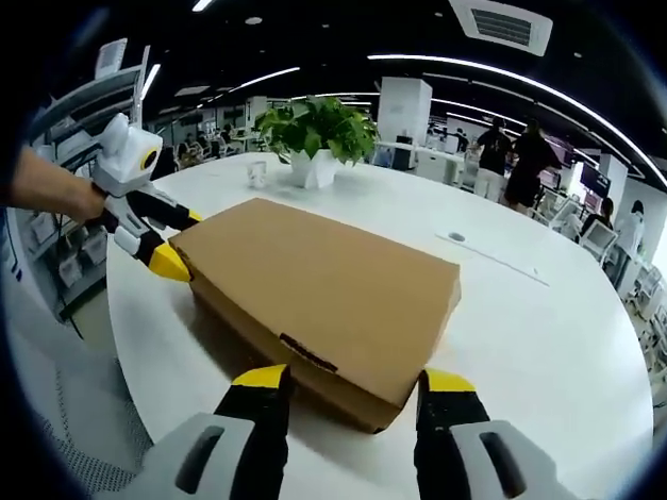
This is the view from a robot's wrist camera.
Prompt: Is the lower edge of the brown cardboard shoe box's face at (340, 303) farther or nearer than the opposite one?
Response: Nearer

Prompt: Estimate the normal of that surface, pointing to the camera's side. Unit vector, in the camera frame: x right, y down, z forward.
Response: x=-0.01, y=-0.85, z=-0.53

